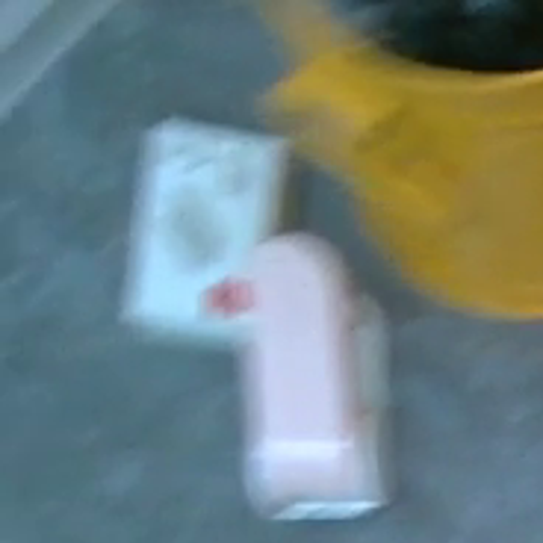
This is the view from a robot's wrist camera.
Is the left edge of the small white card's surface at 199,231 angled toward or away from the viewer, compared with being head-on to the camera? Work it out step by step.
Normal (right, down, forward): [-0.24, -0.41, -0.88]
Result: Away
